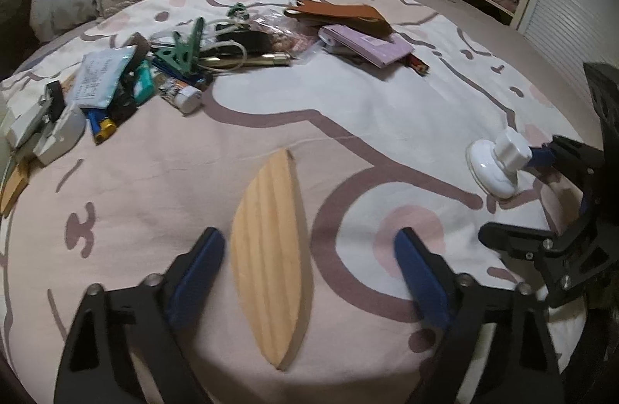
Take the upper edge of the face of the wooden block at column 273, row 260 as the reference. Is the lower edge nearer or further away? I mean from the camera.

Nearer.

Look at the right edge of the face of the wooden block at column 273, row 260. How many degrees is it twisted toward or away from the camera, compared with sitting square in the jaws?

Toward by 2°.

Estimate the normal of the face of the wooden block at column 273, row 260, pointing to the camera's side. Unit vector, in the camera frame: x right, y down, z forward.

(-0.01, -0.48, -0.88)

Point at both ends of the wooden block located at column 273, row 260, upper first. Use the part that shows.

column 270, row 149 and column 281, row 369

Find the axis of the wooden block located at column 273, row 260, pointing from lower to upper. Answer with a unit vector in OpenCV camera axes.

(-0.10, -0.88, 0.47)

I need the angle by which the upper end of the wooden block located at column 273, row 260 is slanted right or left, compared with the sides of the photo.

Left by 3°.

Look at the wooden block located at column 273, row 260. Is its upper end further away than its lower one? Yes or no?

Yes.

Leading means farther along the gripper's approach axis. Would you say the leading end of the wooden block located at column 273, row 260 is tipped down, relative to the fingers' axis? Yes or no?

No.

